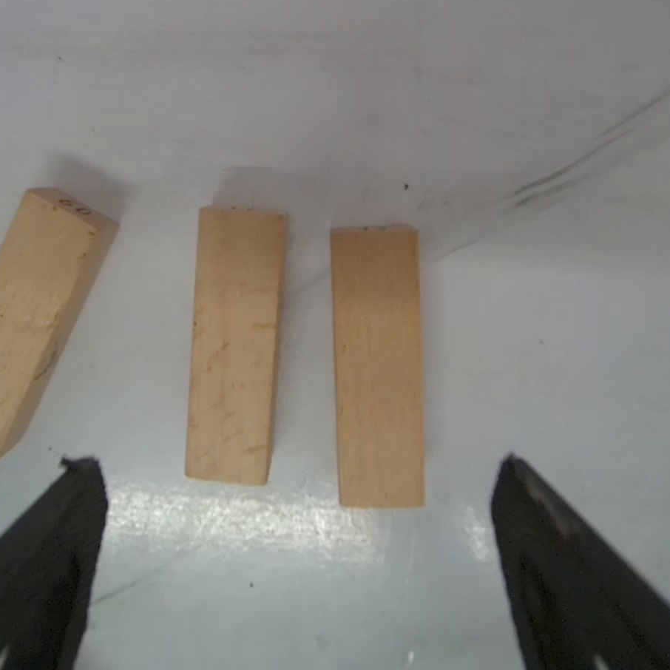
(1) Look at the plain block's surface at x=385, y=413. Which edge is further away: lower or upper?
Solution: The lower edge
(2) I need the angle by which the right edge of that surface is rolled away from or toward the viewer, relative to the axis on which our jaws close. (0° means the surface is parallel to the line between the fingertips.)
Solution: 2 degrees toward the viewer
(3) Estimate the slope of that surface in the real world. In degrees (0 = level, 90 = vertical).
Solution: 3 degrees
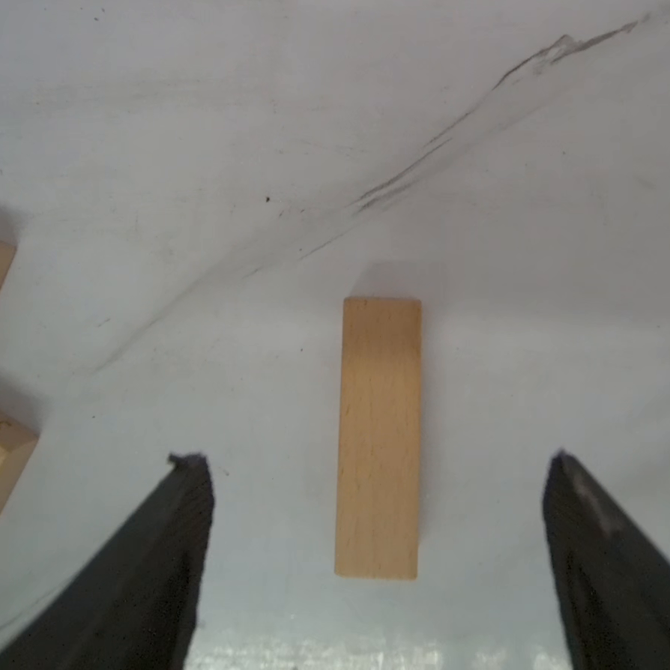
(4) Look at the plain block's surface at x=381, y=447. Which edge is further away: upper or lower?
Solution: The lower edge
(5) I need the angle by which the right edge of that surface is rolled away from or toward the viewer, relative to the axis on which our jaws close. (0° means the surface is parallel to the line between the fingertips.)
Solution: 3 degrees toward the viewer
